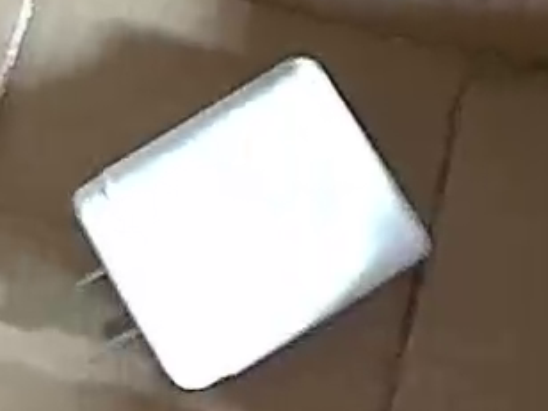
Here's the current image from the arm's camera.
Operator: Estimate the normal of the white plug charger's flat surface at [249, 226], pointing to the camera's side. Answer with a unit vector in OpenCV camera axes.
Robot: [-0.10, 0.13, -0.99]
